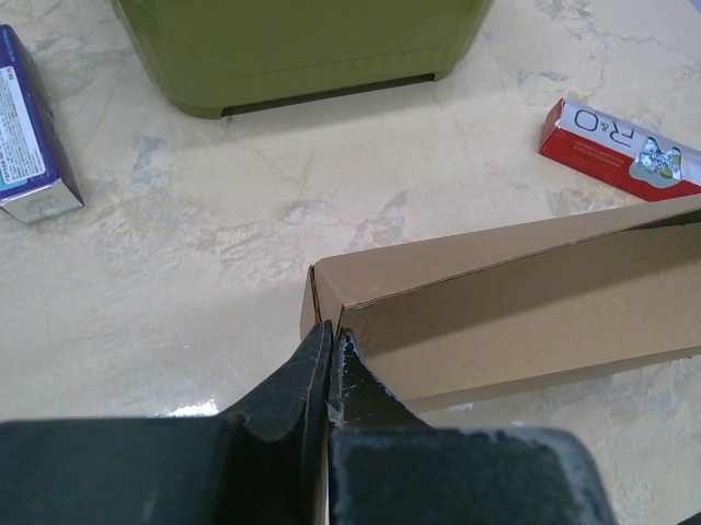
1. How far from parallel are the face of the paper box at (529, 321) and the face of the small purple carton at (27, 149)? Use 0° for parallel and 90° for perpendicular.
10 degrees.
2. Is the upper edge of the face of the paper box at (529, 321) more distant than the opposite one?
Yes.
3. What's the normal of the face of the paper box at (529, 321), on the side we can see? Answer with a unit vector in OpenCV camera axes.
[0.01, -0.52, -0.85]
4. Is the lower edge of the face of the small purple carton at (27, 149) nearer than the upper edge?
Yes.
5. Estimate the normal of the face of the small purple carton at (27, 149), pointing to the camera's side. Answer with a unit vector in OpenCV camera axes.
[0.09, -0.38, -0.92]
